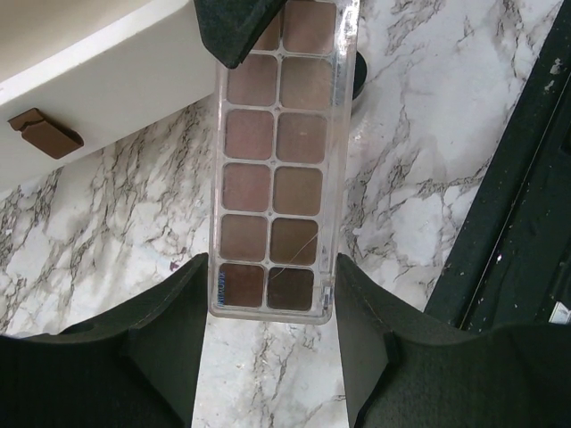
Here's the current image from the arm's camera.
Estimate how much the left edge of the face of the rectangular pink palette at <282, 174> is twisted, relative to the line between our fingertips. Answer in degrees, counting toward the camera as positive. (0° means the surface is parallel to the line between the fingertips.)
-2

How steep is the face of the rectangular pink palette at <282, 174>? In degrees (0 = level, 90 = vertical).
17 degrees

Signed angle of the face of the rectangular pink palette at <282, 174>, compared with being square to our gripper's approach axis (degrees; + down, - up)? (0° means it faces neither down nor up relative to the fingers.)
-45

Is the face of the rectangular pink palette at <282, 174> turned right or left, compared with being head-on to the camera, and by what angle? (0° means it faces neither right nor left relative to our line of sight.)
3 degrees left

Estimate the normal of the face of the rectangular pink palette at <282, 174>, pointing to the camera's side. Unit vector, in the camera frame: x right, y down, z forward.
(-0.04, 0.07, -1.00)

